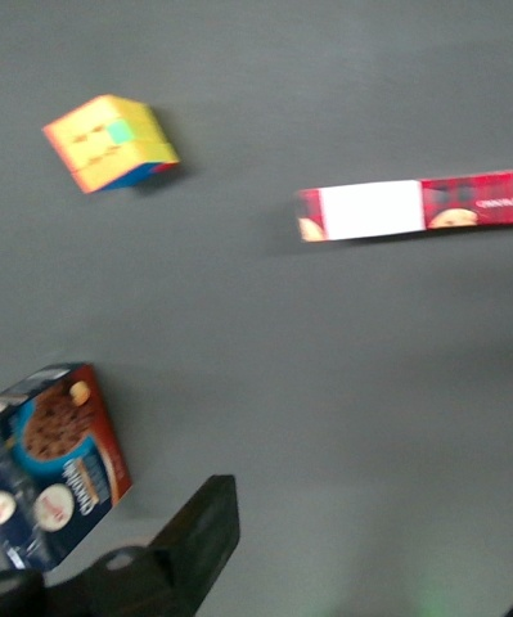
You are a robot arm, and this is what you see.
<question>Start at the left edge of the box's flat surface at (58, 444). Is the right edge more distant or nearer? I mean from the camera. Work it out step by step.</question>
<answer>Normal (right, down, forward): (0.89, -0.07, -0.45)
Result: more distant</answer>
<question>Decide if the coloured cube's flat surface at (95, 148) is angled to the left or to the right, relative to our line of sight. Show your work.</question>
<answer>Normal (right, down, forward): (-0.33, 0.32, -0.89)
Result: left</answer>
